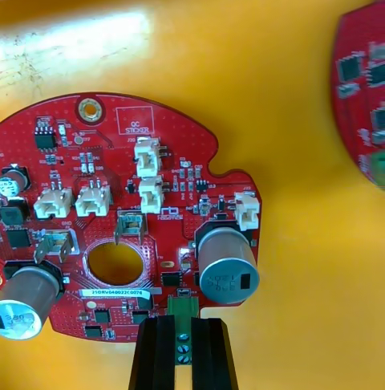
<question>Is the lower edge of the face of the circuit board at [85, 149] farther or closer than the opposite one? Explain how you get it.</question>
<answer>Normal (right, down, forward): (0.03, 0.40, -0.92)
Result: farther</answer>
